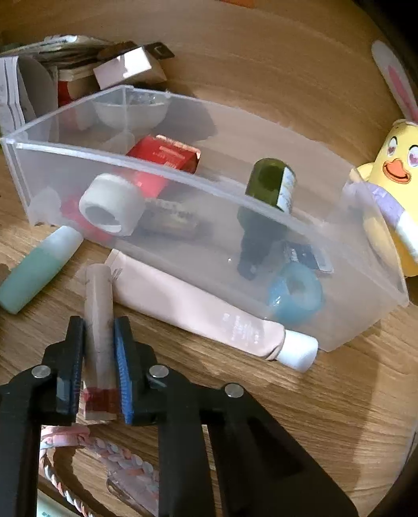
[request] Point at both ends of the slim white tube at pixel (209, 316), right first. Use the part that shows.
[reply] (313, 361) and (101, 269)
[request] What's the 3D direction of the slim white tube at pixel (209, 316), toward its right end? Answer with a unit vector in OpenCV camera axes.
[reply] x=0.94, y=0.34, z=-0.09
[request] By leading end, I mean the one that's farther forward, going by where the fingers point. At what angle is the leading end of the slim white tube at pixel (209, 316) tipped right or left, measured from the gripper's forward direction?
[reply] 55 degrees left
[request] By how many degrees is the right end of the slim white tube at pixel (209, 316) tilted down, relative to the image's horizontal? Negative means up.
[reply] 23
